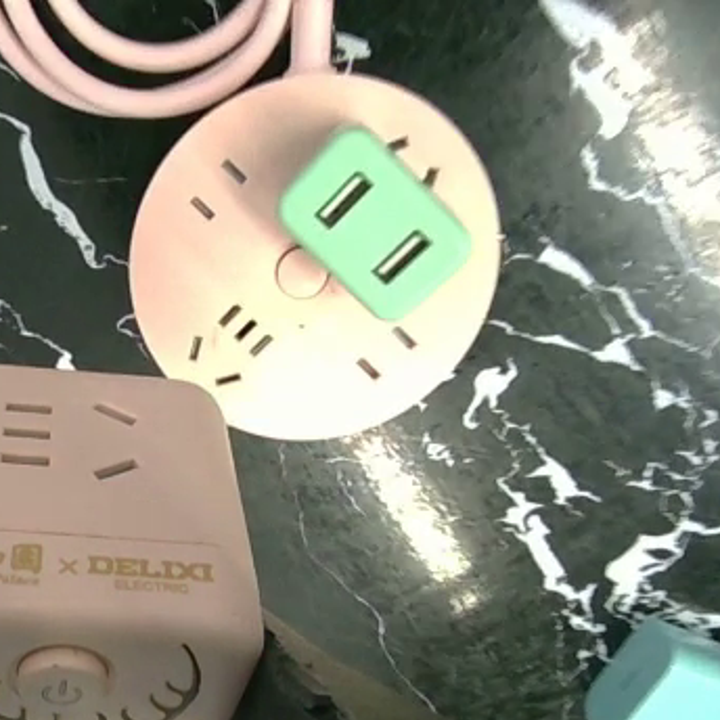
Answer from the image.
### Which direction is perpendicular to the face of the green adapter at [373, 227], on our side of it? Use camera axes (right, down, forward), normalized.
[0.05, 0.27, -0.96]

